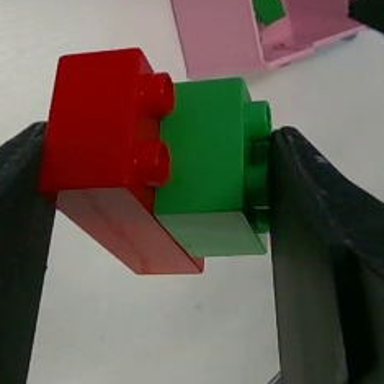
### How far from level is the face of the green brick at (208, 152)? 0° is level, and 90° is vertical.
60 degrees

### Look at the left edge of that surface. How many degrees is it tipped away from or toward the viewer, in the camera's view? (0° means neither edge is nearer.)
10 degrees away from the viewer

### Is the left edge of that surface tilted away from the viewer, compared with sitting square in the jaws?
yes

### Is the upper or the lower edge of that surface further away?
the upper edge

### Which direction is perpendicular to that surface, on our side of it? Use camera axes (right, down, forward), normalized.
x=-0.19, y=-0.31, z=-0.93

